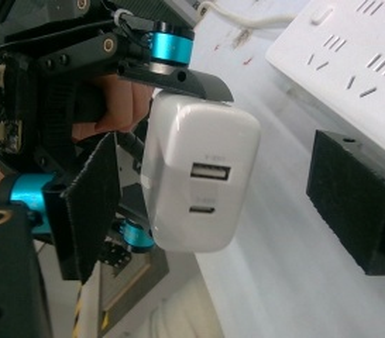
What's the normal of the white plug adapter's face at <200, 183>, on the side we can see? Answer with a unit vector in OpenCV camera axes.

x=0.09, y=0.30, z=-0.95

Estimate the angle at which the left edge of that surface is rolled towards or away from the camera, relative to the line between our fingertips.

Towards by 5 degrees.

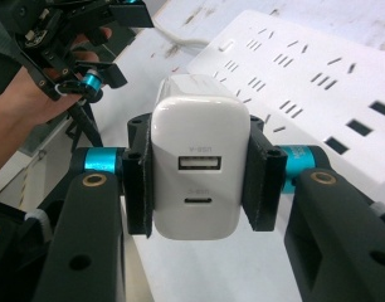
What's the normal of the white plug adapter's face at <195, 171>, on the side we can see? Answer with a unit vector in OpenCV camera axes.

x=0.01, y=0.32, z=-0.95

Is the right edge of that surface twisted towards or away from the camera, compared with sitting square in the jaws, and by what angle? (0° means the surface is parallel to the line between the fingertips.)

Towards by 4 degrees.

